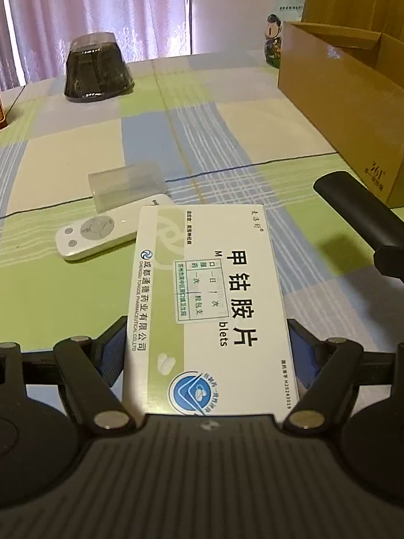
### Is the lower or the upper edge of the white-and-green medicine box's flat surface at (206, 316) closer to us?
lower

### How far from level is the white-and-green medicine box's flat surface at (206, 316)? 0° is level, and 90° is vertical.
3 degrees

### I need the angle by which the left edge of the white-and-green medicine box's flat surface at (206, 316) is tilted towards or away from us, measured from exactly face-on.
0 degrees

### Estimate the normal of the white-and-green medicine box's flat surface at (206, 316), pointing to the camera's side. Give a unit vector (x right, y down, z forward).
(0.00, -0.57, -0.82)

